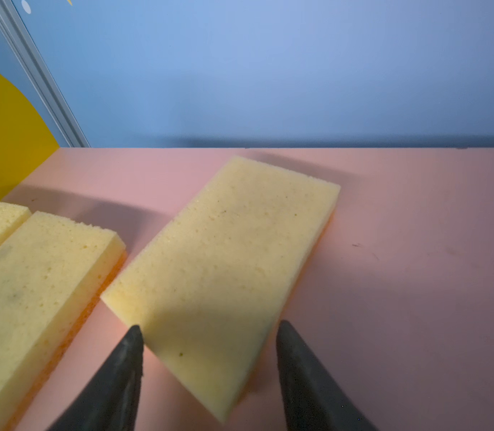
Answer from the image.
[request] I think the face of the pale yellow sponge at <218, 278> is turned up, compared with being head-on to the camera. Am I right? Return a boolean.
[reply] true
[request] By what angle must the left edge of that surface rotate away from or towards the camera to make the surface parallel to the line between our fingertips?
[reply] turn it 8° towards the camera
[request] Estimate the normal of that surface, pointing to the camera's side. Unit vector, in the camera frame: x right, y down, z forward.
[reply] x=0.00, y=-0.64, z=-0.76
